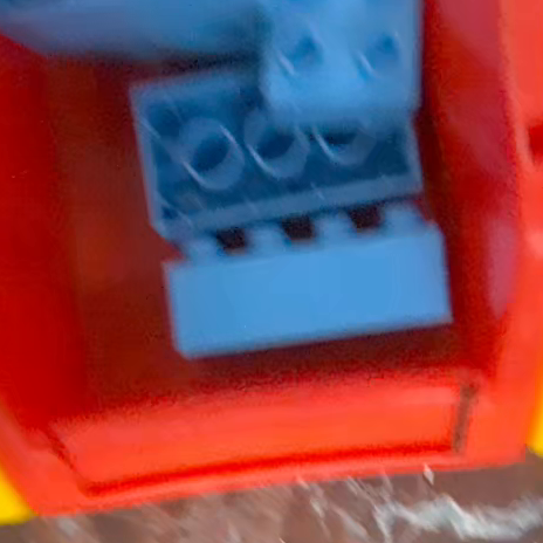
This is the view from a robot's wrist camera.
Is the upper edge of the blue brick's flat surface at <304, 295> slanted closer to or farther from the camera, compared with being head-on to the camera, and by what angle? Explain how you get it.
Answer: Normal (right, down, forward): [-0.06, -0.13, -0.99]
Result: Farther by 6°.
